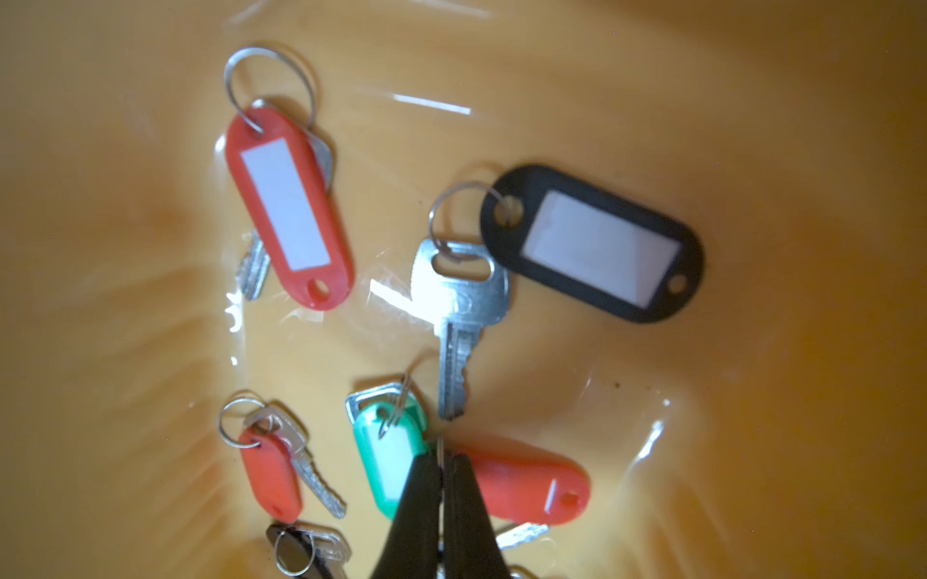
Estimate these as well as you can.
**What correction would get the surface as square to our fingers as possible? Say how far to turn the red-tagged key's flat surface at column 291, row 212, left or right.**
Turn it right by 8°.

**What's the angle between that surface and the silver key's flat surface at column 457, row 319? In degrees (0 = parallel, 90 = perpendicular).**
4°.

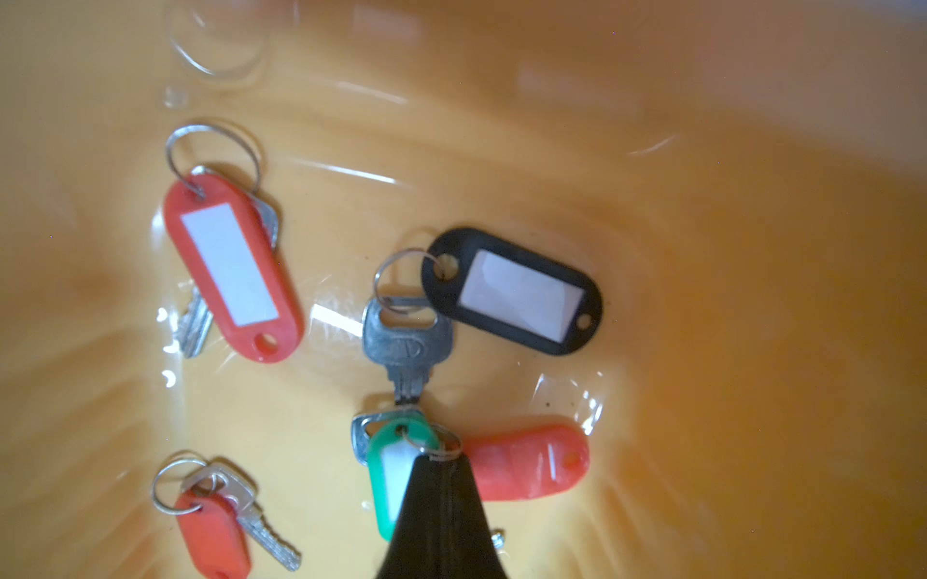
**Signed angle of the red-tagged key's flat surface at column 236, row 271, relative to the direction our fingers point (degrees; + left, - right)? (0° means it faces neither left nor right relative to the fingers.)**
-2

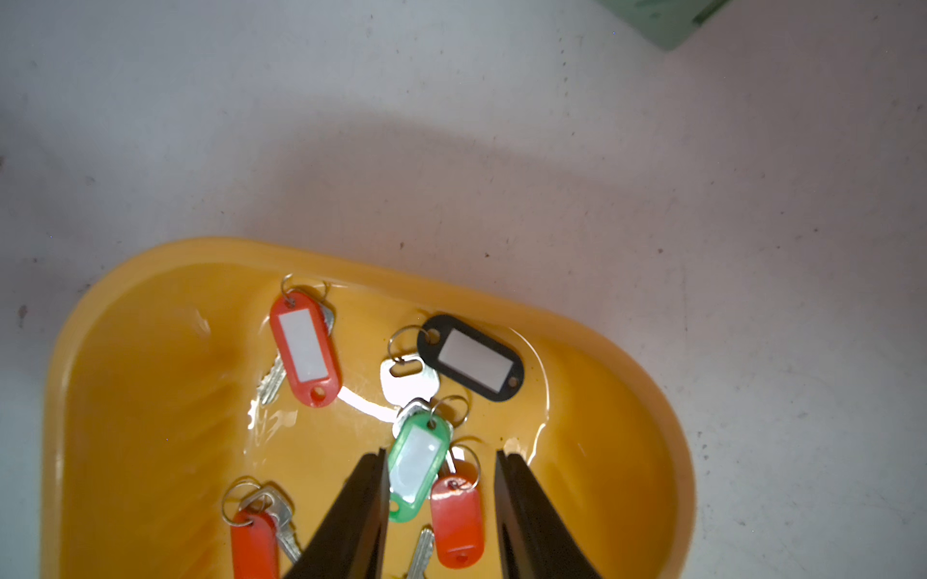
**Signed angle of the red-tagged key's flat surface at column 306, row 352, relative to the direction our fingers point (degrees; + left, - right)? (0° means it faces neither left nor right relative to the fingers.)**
0

